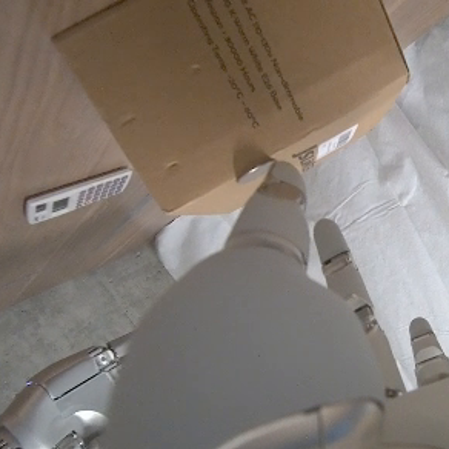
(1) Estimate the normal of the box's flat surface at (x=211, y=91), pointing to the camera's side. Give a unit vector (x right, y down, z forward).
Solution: (-0.21, 0.15, -0.97)
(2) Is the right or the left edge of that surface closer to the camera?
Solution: Right.
